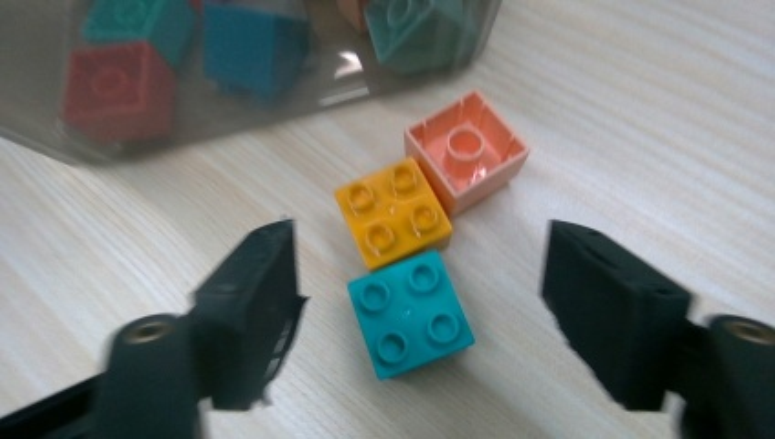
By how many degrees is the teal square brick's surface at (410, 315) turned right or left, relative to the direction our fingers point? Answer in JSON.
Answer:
{"direction": "left", "degrees": 3}
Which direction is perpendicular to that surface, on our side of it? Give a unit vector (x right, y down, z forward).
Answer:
(-0.04, -0.31, -0.95)
